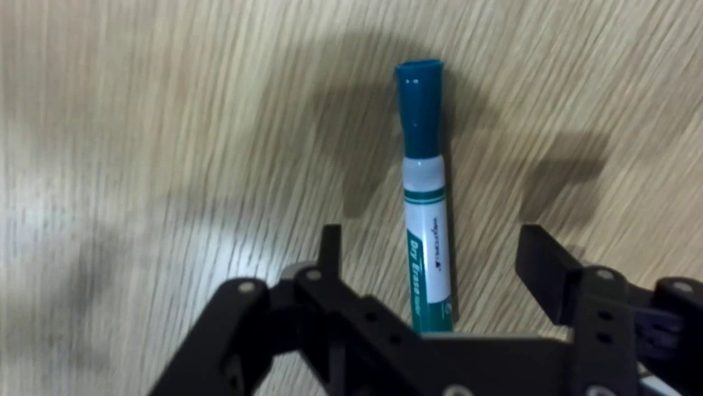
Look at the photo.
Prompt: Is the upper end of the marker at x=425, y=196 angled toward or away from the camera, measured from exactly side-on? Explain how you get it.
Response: Ends: upper x=417, y=60; lower x=434, y=333
Axis, lower to upper (right, down, forward): [-0.11, -0.95, -0.28]
Result: Toward the camera

